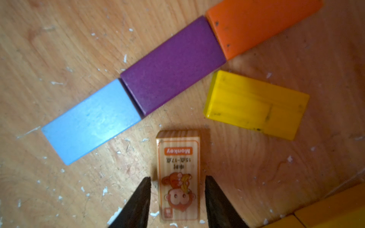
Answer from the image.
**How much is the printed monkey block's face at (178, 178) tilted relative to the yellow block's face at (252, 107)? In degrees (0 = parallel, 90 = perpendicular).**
1 deg.

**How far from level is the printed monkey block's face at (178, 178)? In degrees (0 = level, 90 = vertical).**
1 deg.

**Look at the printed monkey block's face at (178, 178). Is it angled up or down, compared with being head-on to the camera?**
Down.

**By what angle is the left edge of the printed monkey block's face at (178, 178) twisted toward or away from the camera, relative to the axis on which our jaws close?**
Away by 2 deg.

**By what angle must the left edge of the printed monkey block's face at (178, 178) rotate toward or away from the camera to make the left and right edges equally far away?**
Turn it toward the camera by 2 deg.

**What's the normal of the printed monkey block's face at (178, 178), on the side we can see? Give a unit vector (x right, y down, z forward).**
x=-0.01, y=0.16, z=-0.99

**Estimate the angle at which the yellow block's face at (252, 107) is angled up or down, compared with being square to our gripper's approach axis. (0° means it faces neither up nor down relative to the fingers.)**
Up by 18 deg.

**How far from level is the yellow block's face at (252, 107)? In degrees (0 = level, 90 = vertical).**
1 deg.

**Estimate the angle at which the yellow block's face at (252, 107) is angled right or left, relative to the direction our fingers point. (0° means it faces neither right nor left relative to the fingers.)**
0 deg.

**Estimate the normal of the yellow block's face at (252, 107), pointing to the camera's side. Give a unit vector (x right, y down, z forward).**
x=0.02, y=0.16, z=-0.99

